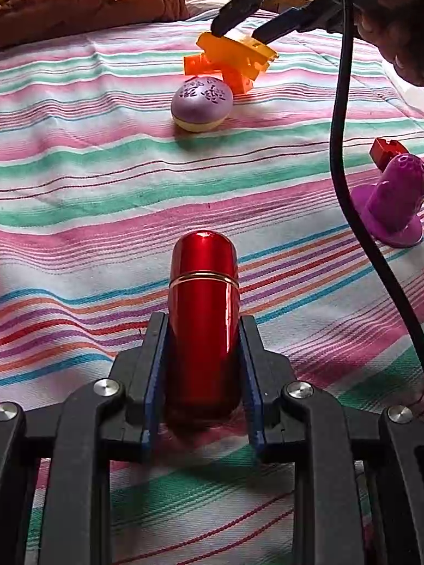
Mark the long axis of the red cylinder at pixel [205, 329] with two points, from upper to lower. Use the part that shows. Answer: [208, 231] and [201, 427]
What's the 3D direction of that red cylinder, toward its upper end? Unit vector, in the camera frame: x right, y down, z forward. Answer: x=0.02, y=-0.88, z=0.47
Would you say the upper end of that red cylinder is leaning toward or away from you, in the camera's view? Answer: away
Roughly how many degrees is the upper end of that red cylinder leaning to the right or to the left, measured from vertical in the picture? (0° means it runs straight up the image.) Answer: 2° right
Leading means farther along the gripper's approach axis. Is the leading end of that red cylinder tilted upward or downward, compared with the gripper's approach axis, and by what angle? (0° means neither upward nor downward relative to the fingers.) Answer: 39° up
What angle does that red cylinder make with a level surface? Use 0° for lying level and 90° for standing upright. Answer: 6°
